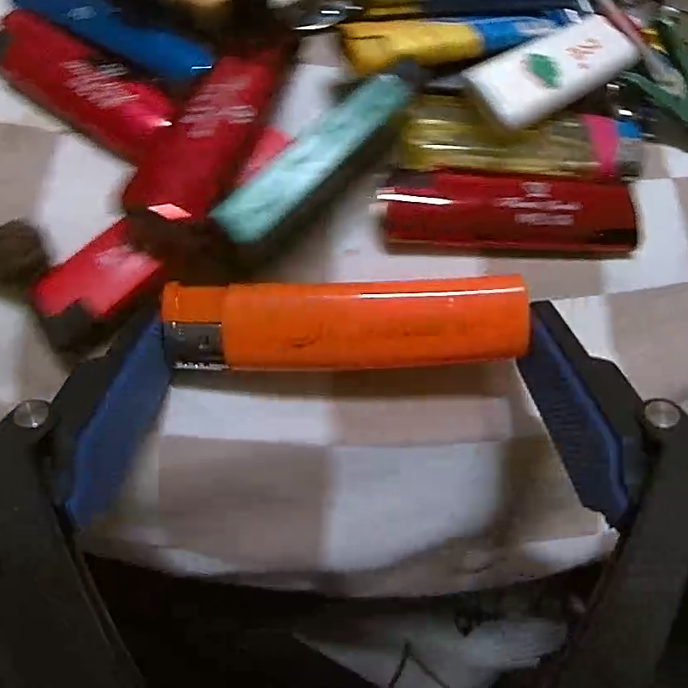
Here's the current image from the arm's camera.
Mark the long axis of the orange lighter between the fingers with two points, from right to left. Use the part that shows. (529, 315) and (161, 327)
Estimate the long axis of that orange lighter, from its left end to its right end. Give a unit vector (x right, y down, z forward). (1.00, -0.03, 0.00)
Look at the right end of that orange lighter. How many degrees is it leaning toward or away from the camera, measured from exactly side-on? 1° away
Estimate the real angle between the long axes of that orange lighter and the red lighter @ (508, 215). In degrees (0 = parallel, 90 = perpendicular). 9°
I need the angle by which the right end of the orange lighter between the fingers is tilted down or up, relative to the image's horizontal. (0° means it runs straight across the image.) 2° up
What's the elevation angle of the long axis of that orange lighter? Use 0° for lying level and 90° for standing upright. 8°
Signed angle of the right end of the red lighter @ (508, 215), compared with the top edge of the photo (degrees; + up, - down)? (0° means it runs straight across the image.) -6
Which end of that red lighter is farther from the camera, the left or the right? right
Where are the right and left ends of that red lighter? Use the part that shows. (638, 227) and (376, 201)
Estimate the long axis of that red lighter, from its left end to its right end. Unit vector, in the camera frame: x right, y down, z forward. (0.99, 0.08, 0.10)
